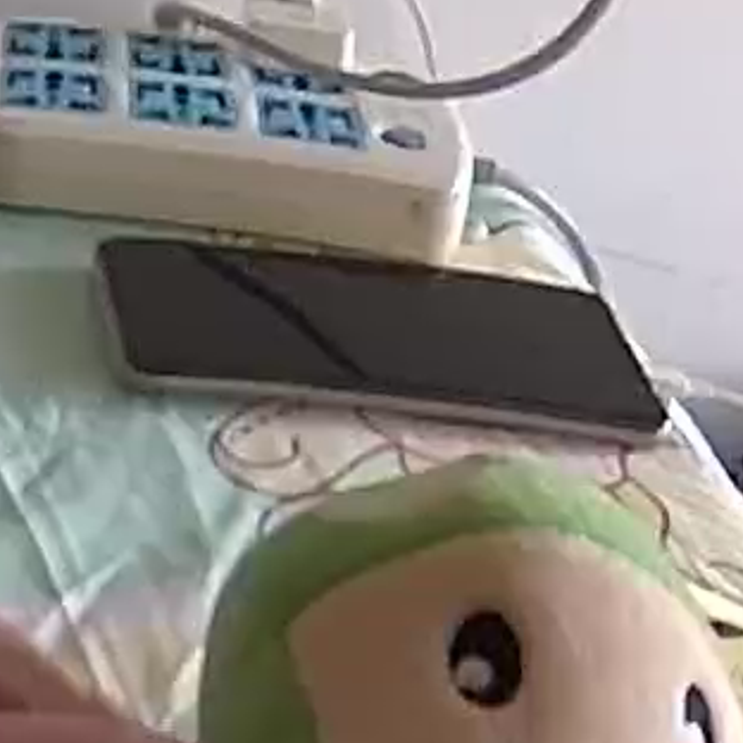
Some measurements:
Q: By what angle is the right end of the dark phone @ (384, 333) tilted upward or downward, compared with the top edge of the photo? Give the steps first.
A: Ends: right (669, 383); left (96, 301)
Result: 8 degrees downward
